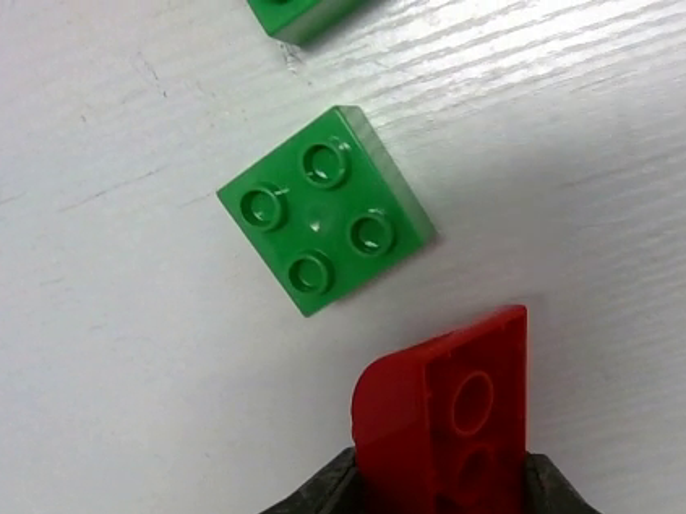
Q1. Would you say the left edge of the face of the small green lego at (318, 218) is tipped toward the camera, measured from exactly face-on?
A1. No

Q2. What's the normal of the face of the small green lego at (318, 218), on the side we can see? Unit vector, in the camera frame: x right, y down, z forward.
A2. (-0.22, 0.21, -0.95)

